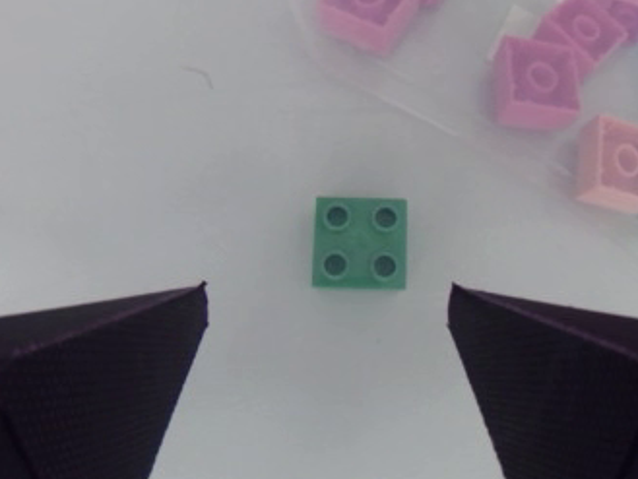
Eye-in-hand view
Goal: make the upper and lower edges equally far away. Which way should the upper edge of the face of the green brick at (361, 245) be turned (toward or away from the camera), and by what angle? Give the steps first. Normal (right, down, forward): [-0.10, -0.12, -0.99]
Result: Turn it toward the camera by 6°
